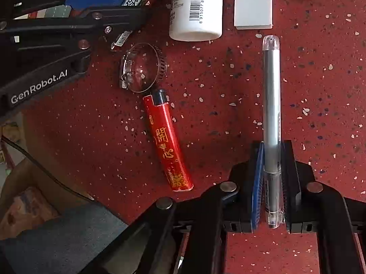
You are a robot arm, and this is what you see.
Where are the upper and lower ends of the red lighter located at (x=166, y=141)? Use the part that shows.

(x=154, y=89) and (x=183, y=192)

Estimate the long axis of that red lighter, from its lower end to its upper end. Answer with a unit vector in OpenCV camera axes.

[-0.25, -0.95, -0.18]

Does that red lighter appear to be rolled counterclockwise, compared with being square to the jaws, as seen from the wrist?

yes

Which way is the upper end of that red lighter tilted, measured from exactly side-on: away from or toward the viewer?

toward

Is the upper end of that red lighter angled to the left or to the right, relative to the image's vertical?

left

